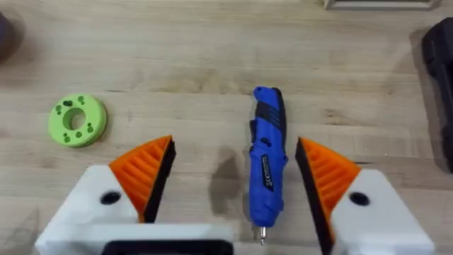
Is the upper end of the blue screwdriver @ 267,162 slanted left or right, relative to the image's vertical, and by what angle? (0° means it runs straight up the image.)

Right by 3°

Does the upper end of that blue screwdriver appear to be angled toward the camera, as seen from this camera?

No

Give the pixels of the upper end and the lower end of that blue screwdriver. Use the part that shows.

271,86 and 262,245

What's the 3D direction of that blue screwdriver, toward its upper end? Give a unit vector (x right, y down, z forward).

(0.10, -0.96, 0.27)

